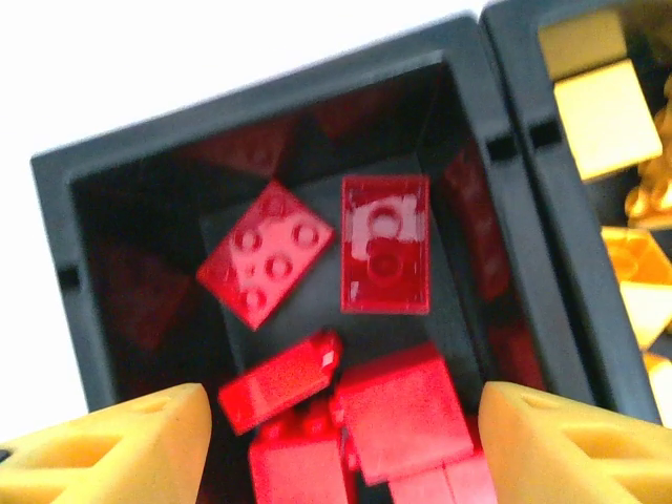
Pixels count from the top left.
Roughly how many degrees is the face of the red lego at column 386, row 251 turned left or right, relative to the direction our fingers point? left by 6°
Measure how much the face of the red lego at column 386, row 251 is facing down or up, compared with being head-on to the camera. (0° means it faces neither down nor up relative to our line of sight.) up by 5°
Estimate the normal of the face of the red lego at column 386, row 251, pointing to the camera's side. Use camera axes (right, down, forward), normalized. (-0.11, -0.08, -0.99)
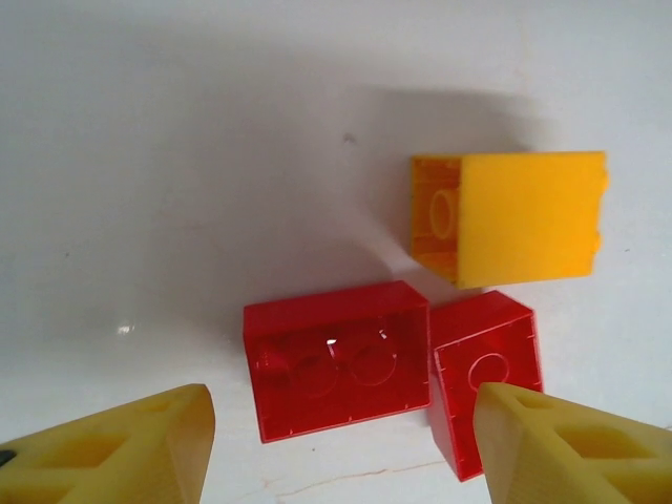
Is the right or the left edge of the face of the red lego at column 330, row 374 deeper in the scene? right
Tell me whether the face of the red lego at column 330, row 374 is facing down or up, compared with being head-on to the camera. down
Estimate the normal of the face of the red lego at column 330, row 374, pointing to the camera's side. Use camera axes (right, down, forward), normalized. (0.26, 0.21, -0.94)
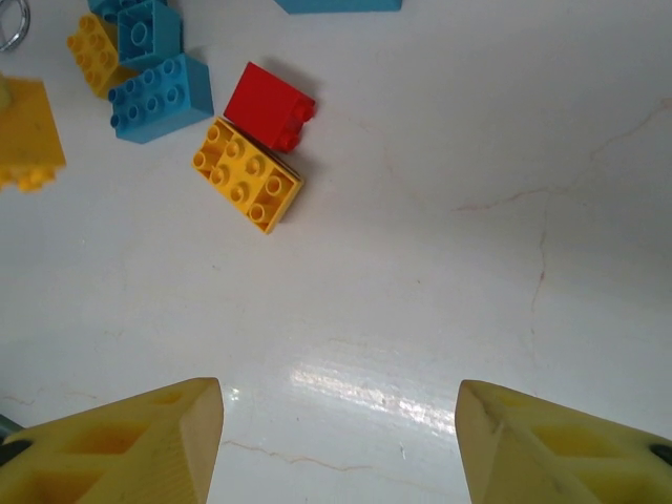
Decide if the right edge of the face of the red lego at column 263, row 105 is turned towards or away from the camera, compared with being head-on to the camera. towards
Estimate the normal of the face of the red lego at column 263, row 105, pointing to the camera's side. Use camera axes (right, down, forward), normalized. (-0.43, 0.01, -0.90)
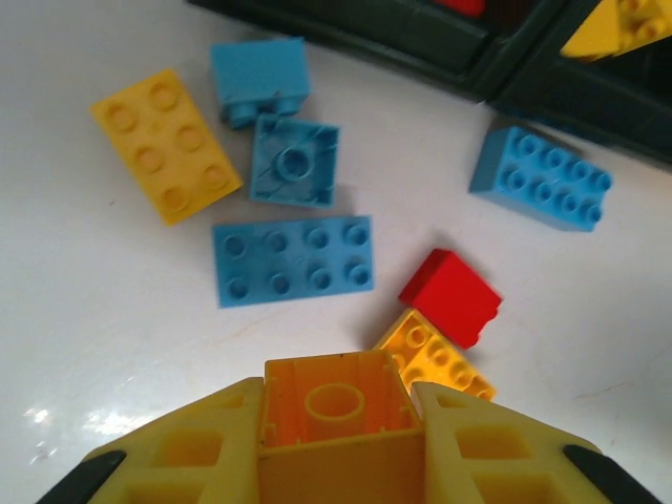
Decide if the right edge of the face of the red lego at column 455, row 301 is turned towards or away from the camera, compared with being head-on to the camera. away
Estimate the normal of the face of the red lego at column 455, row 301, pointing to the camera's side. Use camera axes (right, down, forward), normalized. (0.28, 0.08, -0.96)
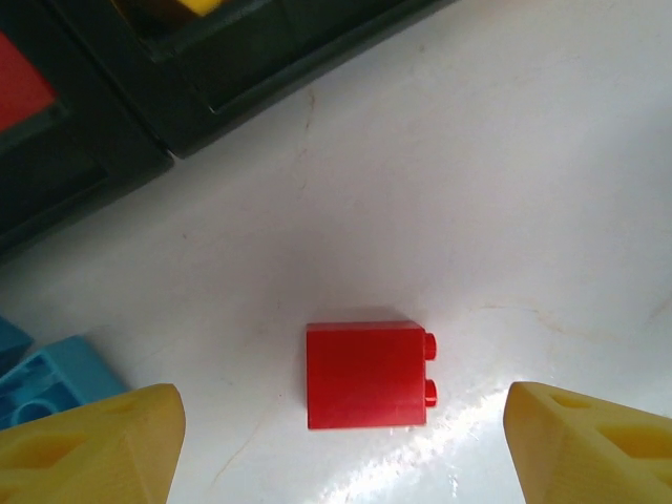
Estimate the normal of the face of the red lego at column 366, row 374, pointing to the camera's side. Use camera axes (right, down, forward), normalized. (0.07, -0.01, -1.00)
